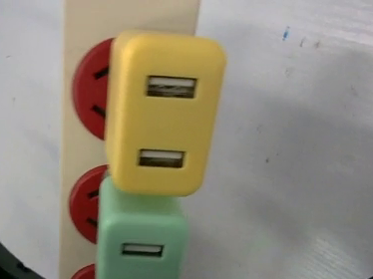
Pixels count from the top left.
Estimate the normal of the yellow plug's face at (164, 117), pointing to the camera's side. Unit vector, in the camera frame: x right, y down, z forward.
[0.14, 0.23, -0.96]
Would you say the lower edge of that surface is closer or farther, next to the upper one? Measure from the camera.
farther
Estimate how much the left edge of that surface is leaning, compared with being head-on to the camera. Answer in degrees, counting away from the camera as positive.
-5
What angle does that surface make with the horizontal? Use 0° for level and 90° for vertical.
50°
